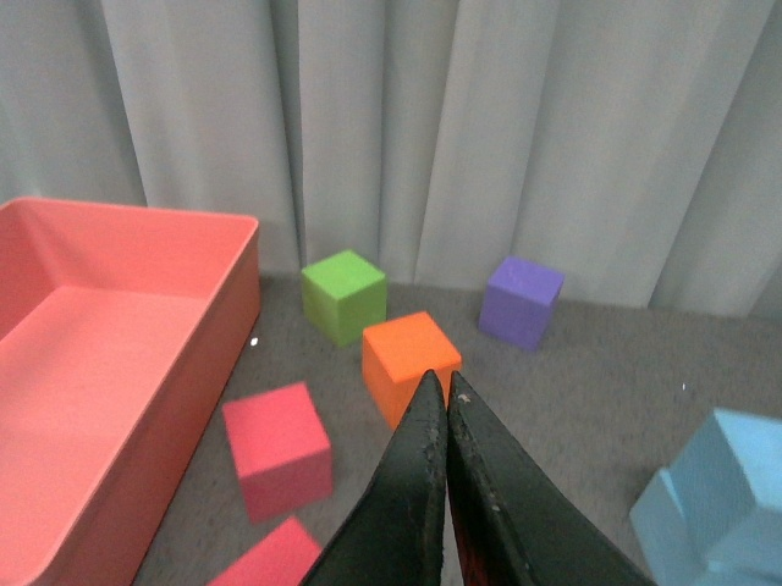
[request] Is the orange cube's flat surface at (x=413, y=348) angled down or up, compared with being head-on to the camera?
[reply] up
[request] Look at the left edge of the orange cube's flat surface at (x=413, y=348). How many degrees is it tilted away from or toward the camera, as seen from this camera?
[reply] toward by 7 degrees
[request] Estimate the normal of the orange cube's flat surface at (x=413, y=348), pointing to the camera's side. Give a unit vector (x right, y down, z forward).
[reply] x=0.05, y=-0.80, z=-0.59
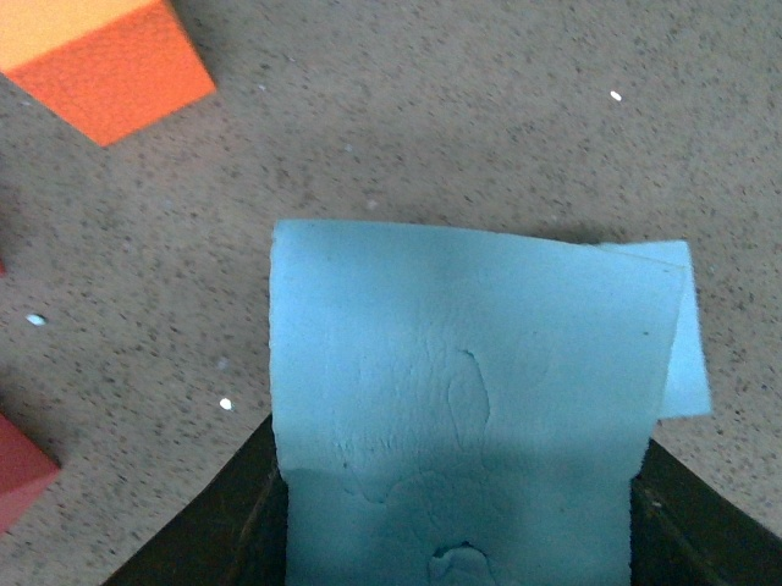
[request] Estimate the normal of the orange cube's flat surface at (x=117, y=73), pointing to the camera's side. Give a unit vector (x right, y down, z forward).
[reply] x=0.49, y=0.87, z=-0.09
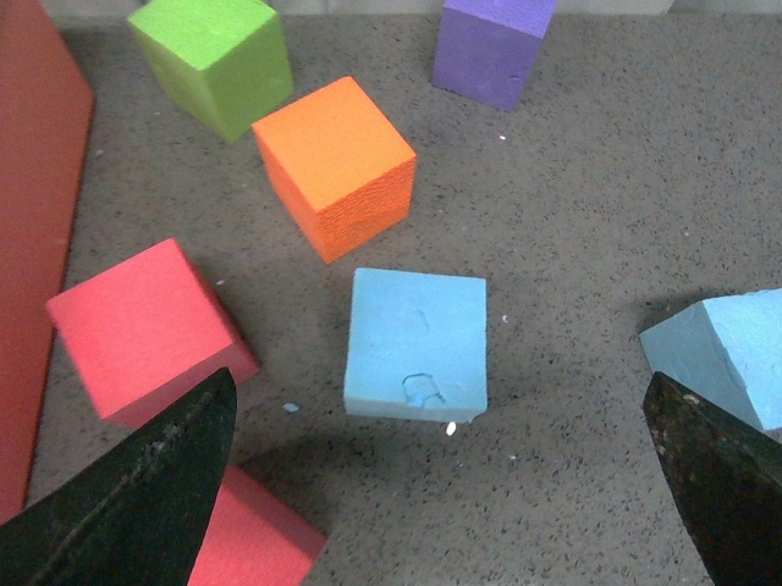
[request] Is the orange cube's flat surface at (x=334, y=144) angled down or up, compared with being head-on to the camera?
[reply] up
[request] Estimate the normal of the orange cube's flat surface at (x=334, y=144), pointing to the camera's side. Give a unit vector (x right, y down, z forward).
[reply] x=0.07, y=-0.37, z=-0.93
